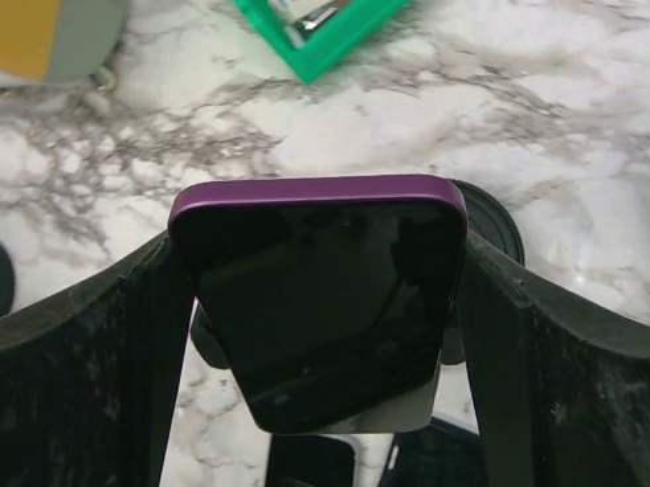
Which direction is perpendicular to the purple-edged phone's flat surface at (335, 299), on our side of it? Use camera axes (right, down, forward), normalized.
x=-0.01, y=0.70, z=-0.71
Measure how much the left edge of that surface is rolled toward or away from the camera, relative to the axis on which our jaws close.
Toward by 1 deg.
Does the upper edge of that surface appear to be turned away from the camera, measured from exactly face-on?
No.
